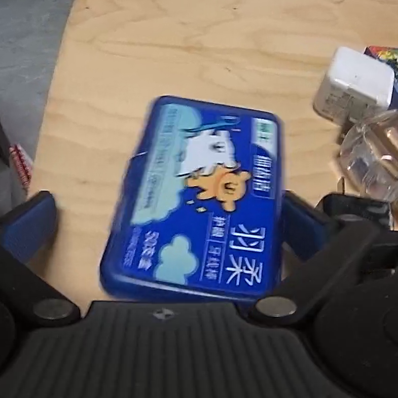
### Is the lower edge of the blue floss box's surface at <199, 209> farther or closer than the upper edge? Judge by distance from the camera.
Closer.

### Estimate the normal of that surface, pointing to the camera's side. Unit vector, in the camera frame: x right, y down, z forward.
(0.10, -0.48, -0.87)

